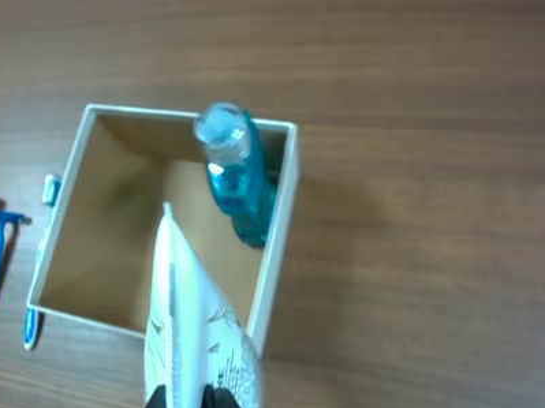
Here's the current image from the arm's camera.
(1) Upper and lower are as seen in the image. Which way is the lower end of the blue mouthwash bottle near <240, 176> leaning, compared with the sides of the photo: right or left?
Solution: right
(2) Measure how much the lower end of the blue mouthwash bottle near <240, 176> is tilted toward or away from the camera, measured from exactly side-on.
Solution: away by 49°
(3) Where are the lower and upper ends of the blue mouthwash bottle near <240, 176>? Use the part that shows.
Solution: <261, 246> and <218, 102>
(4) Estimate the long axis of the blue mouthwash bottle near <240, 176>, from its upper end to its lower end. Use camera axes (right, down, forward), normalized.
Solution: (0.14, 0.60, 0.79)
